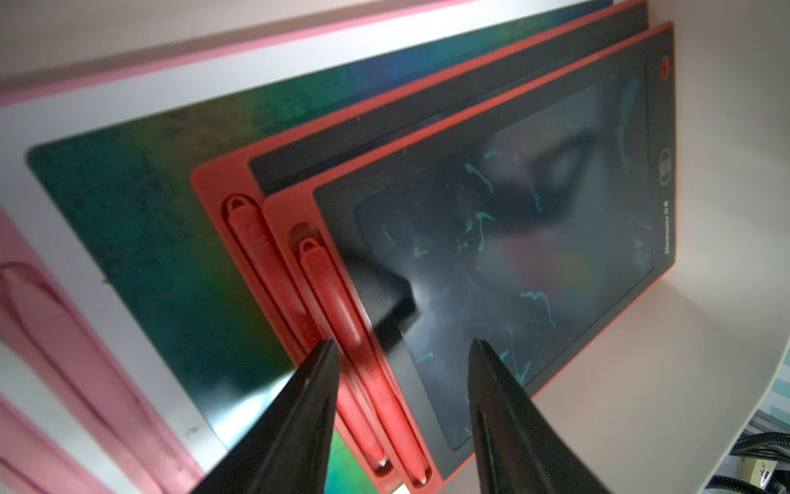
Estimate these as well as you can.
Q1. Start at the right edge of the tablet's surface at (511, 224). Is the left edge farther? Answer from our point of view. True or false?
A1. False.

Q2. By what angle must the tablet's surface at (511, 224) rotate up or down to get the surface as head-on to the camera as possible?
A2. Turn it 13 degrees up.

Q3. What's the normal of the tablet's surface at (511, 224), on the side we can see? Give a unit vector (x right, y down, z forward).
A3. (0.39, 0.22, -0.89)

